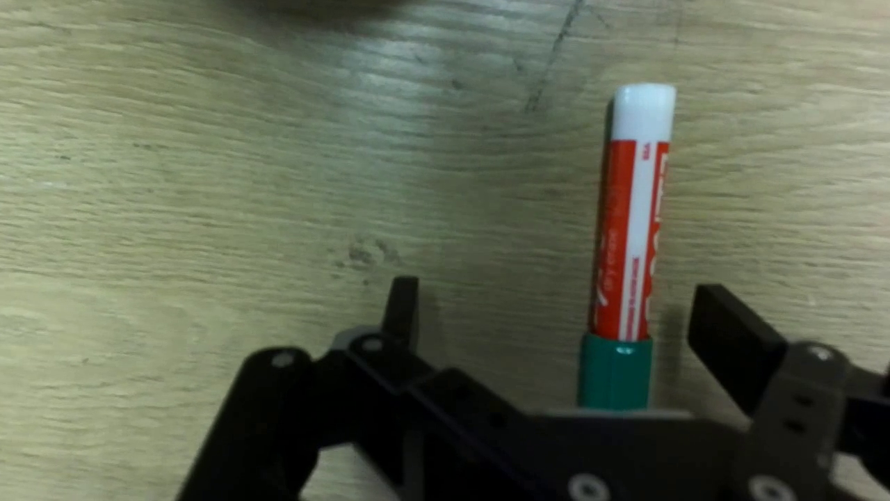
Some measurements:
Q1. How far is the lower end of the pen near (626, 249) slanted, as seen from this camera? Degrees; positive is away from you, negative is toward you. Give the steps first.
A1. Ends: lower (612, 412); upper (640, 83)
Axis, upper to lower (right, down, forward): x=-0.06, y=1.00, z=0.06
Result: 2

